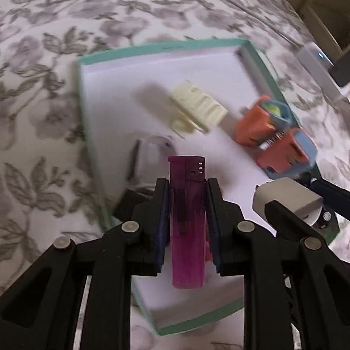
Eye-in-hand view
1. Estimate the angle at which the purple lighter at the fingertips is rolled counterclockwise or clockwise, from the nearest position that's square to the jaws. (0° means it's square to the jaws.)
CCW by 2°.
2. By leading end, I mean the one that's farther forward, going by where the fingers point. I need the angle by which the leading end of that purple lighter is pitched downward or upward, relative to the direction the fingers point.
Up by 63°.
